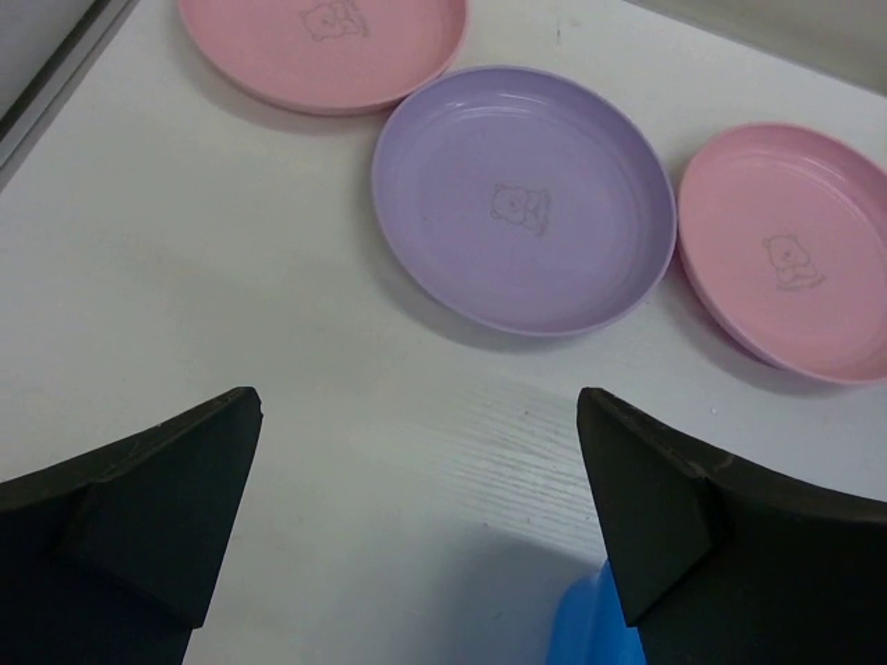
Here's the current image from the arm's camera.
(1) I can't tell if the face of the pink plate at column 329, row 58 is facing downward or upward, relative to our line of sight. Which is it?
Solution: Upward
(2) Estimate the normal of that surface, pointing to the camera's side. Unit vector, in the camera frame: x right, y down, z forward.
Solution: [0.13, -0.36, -0.92]
